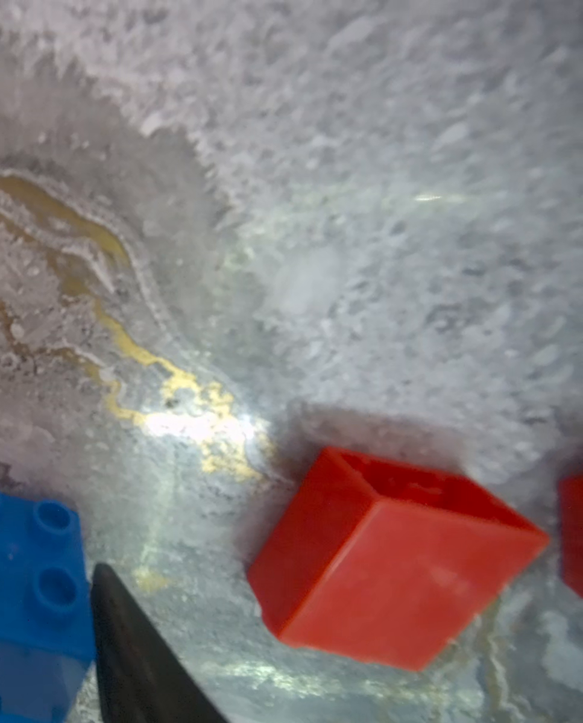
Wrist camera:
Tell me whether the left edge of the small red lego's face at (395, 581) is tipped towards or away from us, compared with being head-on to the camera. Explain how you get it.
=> Normal (right, down, forward): [0.47, 0.42, -0.78]
Result: towards
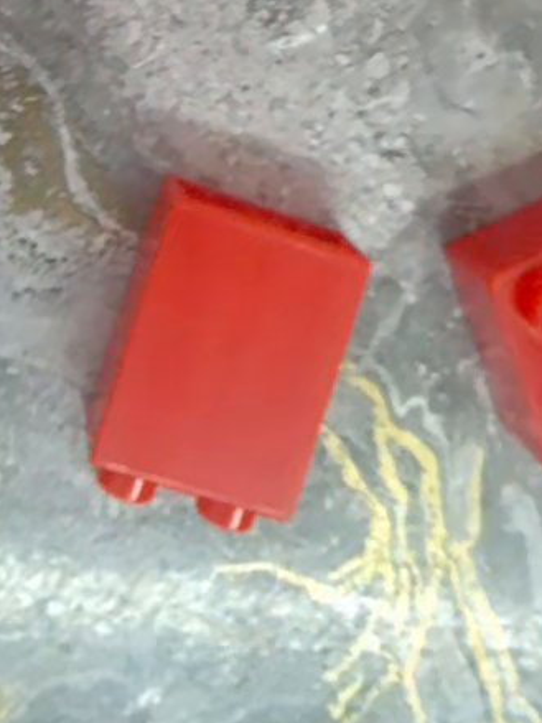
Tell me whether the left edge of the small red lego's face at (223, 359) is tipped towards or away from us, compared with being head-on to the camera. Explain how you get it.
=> Normal (right, down, forward): [0.20, 0.33, -0.92]
Result: towards
